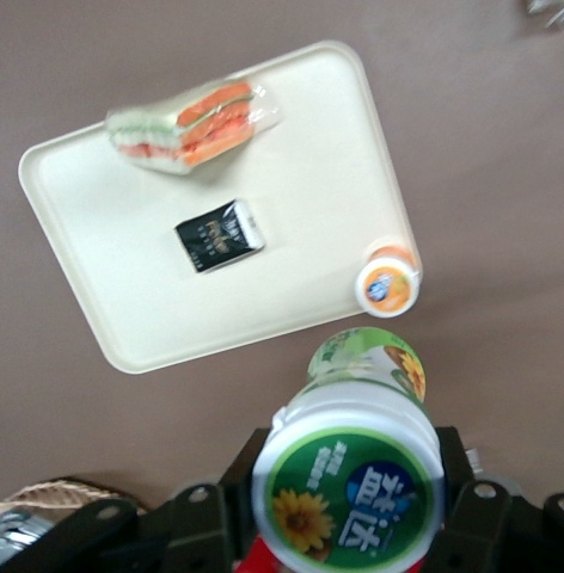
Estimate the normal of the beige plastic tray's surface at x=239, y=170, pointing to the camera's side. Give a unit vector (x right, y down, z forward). (-0.27, 0.26, -0.93)
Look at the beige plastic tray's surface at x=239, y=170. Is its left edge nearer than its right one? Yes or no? No.
